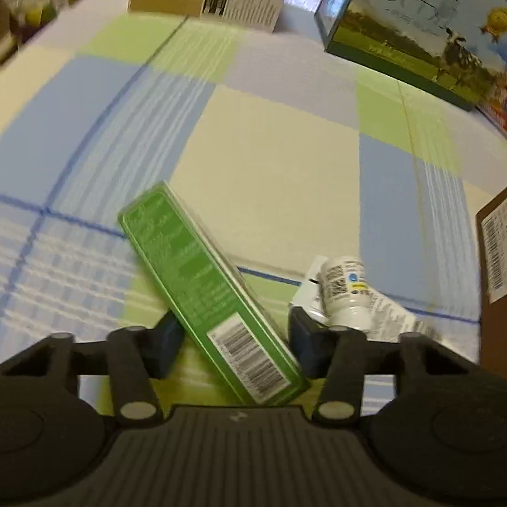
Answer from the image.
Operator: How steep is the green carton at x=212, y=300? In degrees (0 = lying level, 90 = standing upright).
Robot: 6°
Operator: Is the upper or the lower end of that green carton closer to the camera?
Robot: the lower end
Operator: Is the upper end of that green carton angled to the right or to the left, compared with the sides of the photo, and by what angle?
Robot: to the left by 35°
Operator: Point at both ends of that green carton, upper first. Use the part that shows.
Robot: x=142, y=194 and x=286, y=403
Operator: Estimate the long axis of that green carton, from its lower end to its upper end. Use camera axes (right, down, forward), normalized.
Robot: x=-0.58, y=-0.76, z=0.29
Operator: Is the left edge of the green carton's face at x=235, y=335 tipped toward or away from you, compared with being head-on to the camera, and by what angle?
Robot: away from me by 7°
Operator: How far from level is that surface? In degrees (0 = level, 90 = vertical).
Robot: 23°
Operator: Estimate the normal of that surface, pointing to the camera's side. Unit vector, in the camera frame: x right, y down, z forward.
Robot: x=-0.08, y=-0.27, z=-0.96
